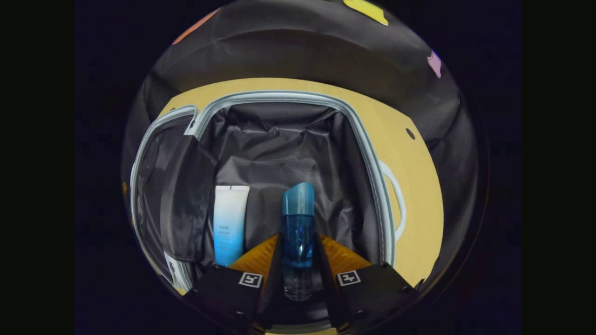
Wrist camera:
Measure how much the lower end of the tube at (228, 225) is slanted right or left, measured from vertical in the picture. 3 deg left.
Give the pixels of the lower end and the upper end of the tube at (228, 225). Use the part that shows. (229, 266) and (233, 183)
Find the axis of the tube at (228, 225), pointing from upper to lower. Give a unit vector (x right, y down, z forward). (0.06, 0.85, -0.52)
